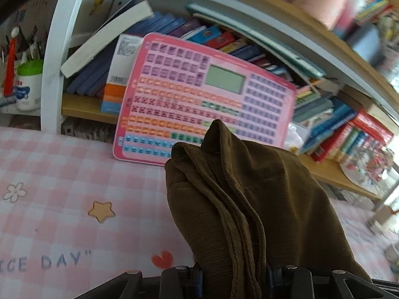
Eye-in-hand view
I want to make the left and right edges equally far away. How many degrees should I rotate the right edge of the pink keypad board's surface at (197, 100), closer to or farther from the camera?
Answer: turn it closer to the camera by 16°
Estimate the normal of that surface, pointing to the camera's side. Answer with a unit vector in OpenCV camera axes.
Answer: x=0.28, y=0.11, z=-0.95
